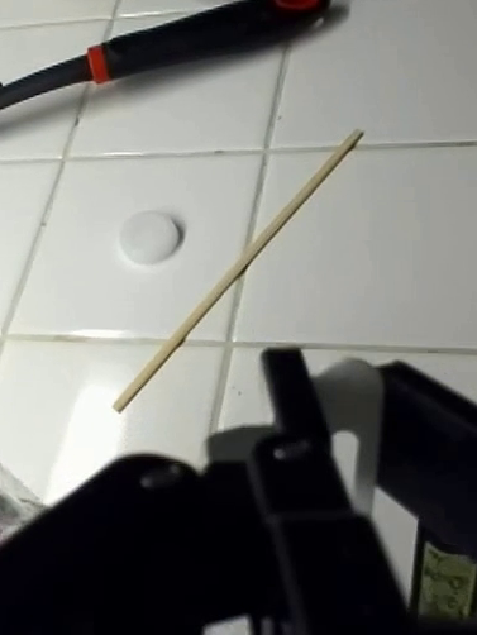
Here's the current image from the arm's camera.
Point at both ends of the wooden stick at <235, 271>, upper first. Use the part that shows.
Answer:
<359, 129> and <114, 409>
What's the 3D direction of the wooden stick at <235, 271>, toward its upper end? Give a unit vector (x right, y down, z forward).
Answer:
x=0.62, y=-0.72, z=0.31
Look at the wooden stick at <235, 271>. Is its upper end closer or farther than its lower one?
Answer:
farther
